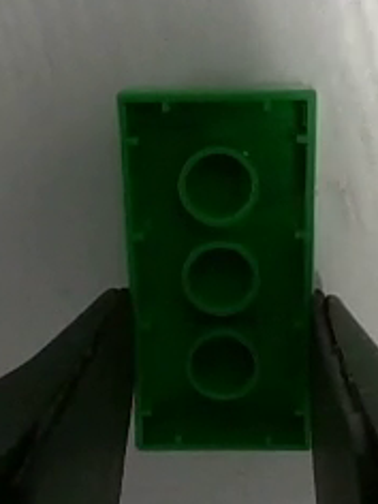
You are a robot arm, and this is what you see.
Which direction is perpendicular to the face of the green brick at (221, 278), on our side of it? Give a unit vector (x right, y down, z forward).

[-0.08, 0.25, -0.96]

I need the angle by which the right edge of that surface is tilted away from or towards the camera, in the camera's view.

Towards the camera by 3°.

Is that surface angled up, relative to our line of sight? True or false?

False.

